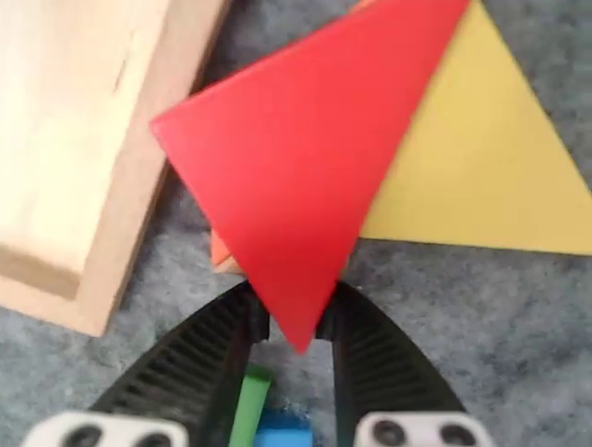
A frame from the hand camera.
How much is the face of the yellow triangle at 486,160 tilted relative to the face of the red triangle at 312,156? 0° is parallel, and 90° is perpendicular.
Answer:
12 degrees.
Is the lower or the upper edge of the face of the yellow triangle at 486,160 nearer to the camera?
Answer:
The upper edge.
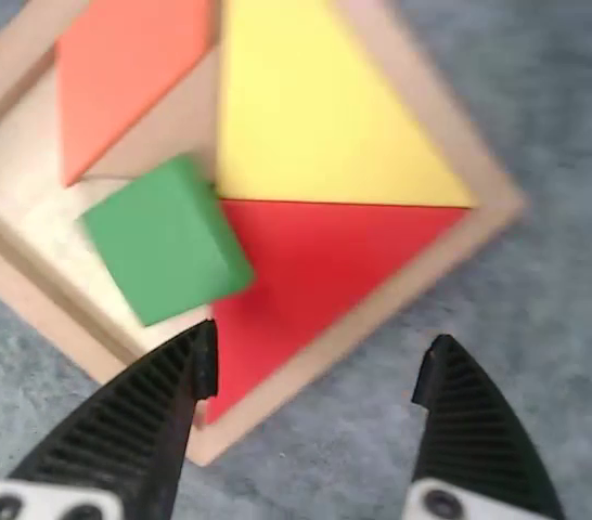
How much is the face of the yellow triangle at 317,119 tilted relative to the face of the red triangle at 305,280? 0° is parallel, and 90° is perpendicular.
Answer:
2 degrees.
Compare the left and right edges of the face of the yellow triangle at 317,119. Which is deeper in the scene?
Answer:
The right edge.
